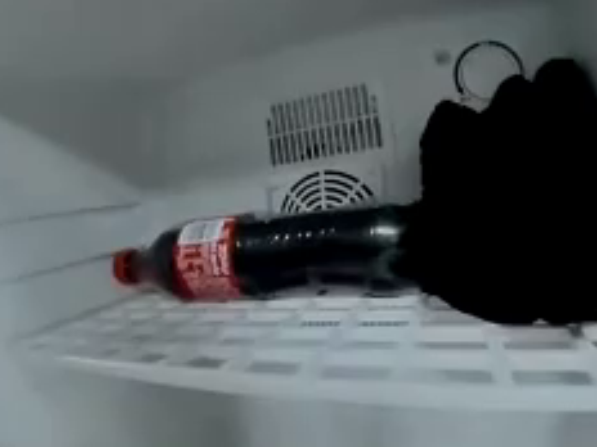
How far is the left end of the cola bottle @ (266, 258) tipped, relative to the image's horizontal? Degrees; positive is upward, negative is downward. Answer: -6
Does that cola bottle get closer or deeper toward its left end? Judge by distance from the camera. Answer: deeper
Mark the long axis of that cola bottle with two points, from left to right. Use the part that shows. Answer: (112, 275) and (421, 243)
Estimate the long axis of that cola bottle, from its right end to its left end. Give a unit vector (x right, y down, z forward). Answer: x=-0.95, y=0.12, z=0.29
